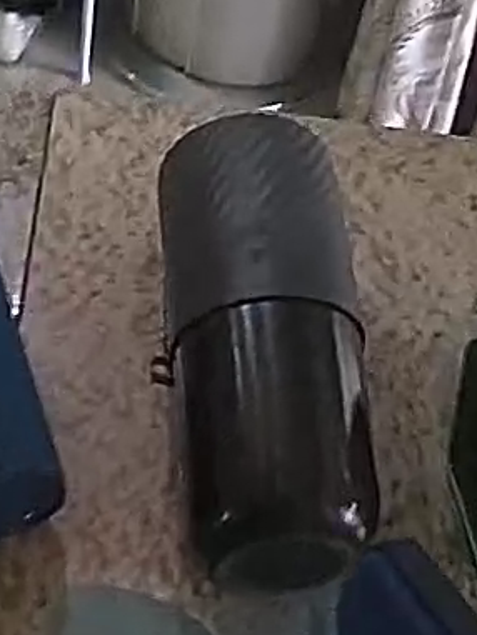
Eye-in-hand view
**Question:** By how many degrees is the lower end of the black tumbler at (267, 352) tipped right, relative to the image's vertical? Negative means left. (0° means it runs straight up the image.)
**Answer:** 5

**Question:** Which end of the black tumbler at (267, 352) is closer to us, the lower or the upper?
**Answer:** Lower.

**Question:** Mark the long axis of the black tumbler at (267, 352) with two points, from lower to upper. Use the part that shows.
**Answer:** (281, 590) and (239, 115)

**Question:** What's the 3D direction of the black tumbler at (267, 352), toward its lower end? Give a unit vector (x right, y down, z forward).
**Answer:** x=0.07, y=0.85, z=-0.52

